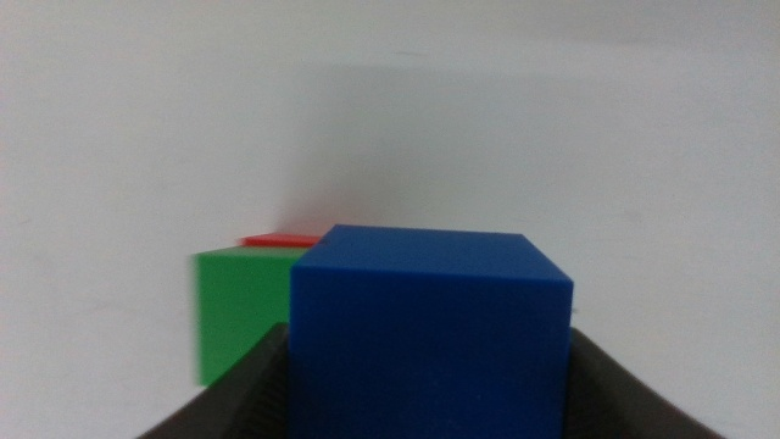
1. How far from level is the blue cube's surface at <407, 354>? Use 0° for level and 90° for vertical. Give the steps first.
Normal (right, down, forward): [0.00, 0.09, -1.00]
Up: [-0.06, -0.04, -1.00]
Result: 8 degrees
